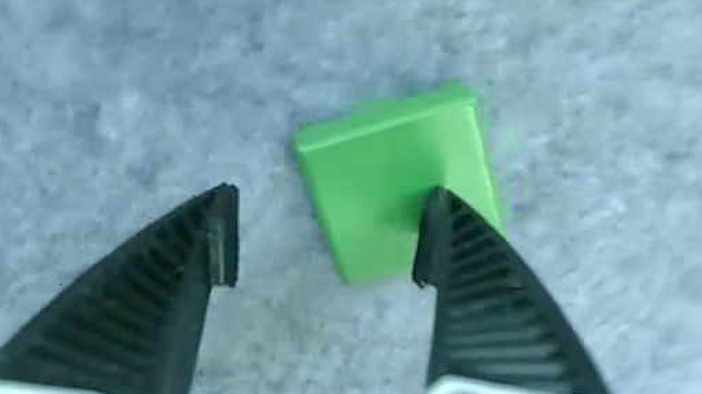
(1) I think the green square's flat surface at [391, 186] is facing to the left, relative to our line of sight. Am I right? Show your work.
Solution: Normal (right, down, forward): x=0.10, y=0.52, z=-0.85
Result: No.
